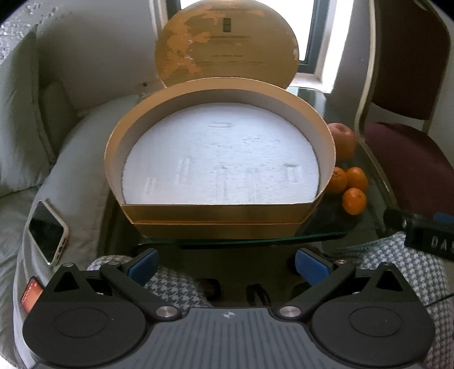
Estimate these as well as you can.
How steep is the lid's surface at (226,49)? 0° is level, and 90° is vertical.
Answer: 46°
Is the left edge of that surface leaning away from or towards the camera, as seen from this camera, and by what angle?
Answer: Away by 1°
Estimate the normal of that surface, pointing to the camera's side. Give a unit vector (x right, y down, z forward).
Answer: [-0.02, 0.19, -0.98]
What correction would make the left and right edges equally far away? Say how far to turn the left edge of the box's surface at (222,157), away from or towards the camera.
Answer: Turn it towards the camera by 2°
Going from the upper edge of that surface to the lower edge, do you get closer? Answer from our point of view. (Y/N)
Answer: Y
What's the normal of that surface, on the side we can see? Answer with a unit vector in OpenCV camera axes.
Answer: [-0.01, -0.59, -0.81]
